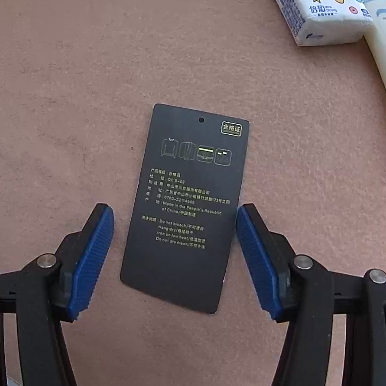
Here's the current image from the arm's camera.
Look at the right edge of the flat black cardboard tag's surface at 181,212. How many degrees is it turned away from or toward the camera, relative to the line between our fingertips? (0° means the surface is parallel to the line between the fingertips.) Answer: Toward the camera by 4°
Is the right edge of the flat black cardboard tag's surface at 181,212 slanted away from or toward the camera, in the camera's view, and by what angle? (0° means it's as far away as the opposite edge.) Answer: Toward the camera by 2°
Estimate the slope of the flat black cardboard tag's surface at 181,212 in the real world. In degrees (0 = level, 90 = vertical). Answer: 1°
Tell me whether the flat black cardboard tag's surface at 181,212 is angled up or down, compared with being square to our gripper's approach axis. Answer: Up
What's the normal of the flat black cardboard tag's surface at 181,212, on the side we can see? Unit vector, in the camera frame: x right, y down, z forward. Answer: [0.00, -0.05, -1.00]
